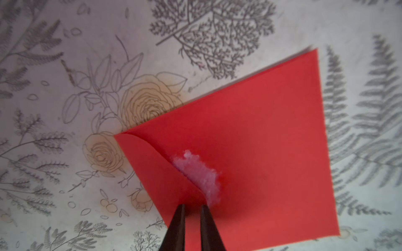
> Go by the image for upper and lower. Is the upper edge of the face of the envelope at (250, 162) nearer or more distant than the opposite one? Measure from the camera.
nearer
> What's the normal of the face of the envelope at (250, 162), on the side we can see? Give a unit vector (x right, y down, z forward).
(-0.05, 0.29, -0.96)
